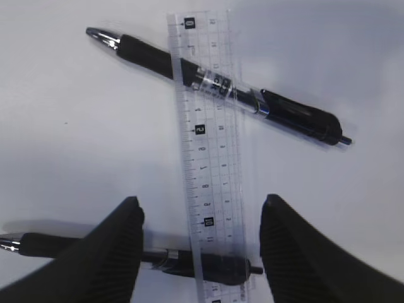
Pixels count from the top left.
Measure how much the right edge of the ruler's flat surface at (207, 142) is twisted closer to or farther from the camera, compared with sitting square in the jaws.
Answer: 5 degrees farther
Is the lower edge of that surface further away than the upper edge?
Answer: Yes
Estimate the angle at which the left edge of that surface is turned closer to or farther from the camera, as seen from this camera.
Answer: 7 degrees closer
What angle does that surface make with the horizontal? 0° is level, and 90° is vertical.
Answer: 1 degree
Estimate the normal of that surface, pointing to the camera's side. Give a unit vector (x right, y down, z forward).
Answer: x=0.11, y=0.23, z=-0.97
